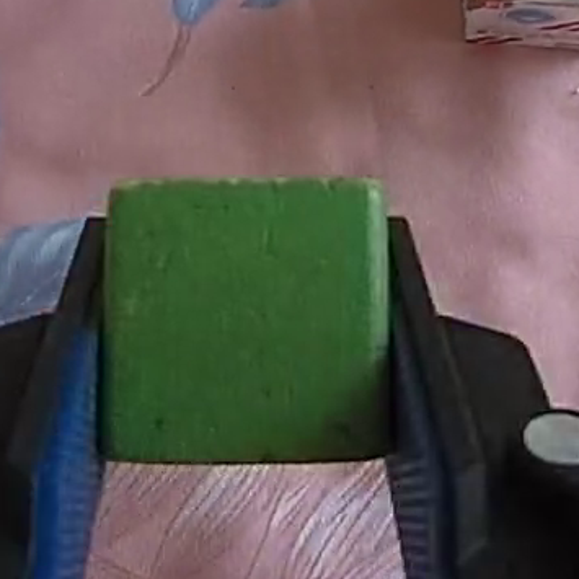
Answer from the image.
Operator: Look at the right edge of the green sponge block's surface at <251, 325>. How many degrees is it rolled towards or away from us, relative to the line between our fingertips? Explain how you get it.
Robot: Normal (right, down, forward): [0.03, -0.05, -1.00]
Line between the fingertips: [1.00, 0.00, 0.05]
Result: towards by 1 degree
